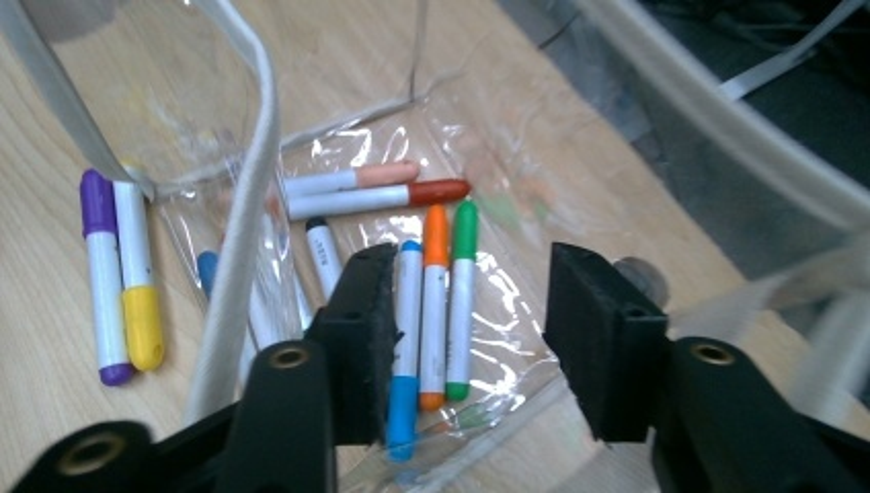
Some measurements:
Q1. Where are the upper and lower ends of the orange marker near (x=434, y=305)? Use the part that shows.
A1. (x=437, y=206) and (x=432, y=410)

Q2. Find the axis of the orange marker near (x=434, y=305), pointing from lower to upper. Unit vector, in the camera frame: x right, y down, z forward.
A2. x=0.02, y=-0.92, z=0.38

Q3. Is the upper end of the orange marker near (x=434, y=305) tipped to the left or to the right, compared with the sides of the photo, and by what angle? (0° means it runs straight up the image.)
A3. to the right by 1°

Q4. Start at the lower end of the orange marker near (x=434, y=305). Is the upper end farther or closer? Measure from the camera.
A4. farther

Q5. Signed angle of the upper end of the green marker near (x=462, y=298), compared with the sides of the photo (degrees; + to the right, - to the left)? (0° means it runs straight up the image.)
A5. 3

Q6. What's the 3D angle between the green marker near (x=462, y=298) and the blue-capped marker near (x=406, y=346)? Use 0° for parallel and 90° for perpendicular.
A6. 3°

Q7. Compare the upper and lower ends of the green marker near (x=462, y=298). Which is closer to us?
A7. the lower end

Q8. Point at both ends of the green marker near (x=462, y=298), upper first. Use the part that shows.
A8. (x=467, y=202) and (x=456, y=400)

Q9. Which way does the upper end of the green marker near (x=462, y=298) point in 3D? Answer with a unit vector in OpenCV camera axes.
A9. x=0.07, y=-0.91, z=0.40

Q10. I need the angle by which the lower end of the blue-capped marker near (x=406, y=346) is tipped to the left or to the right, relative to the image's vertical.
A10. to the left by 3°

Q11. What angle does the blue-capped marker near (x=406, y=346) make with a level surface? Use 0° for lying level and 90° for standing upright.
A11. 1°

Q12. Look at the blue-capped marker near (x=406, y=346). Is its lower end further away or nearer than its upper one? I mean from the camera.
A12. nearer

